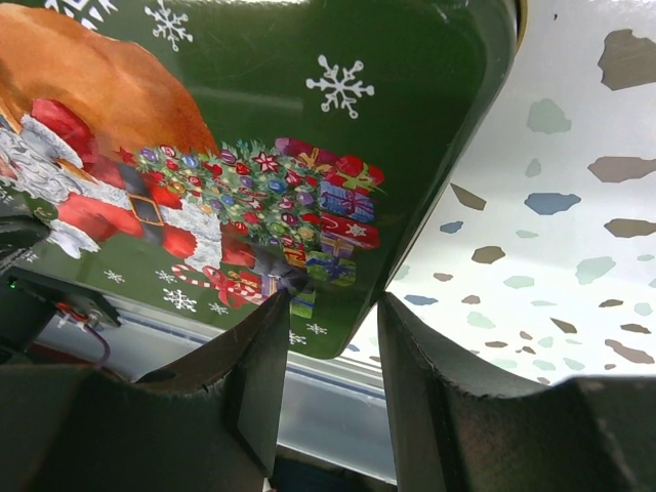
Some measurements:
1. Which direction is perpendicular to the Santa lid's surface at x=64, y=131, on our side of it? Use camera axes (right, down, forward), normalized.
[-0.29, 0.76, -0.58]
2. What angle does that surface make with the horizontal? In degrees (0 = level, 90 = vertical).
1 degree
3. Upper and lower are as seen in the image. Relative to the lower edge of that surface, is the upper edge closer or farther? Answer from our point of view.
Closer
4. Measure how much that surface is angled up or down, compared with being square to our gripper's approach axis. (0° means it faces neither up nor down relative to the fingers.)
Down by 3 degrees
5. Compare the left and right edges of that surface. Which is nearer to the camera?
Right
